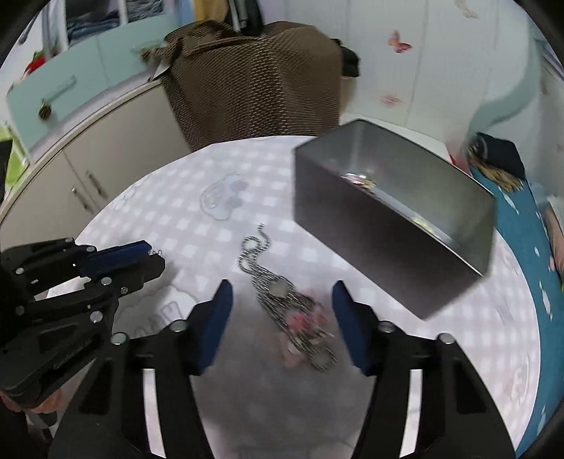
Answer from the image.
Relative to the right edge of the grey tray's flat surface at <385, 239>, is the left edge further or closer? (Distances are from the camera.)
further
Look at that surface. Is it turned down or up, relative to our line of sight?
down
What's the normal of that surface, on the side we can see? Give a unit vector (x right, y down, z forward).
x=-0.73, y=0.55, z=-0.41
